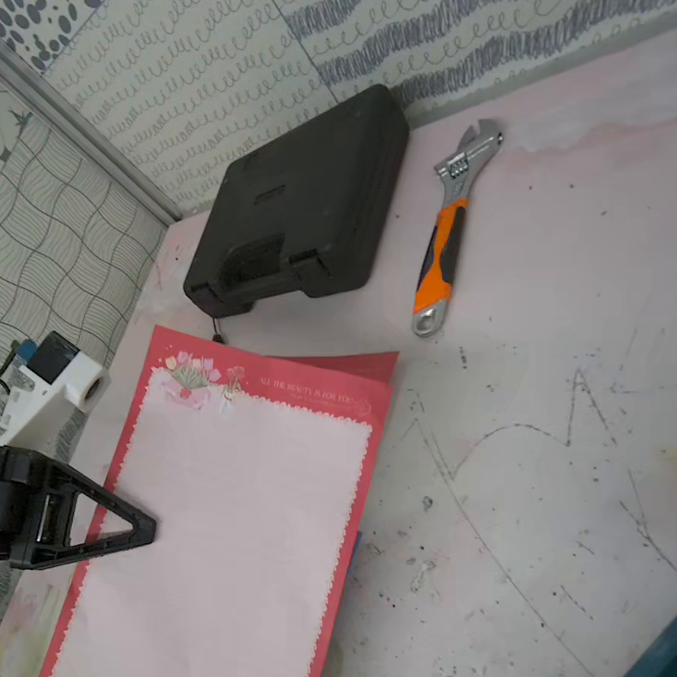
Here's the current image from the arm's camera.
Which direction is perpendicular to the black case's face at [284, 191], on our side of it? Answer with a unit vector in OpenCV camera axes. (-0.54, -0.51, -0.67)
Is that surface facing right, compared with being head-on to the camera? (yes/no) No.
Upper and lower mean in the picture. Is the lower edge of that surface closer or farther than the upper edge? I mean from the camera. Closer.
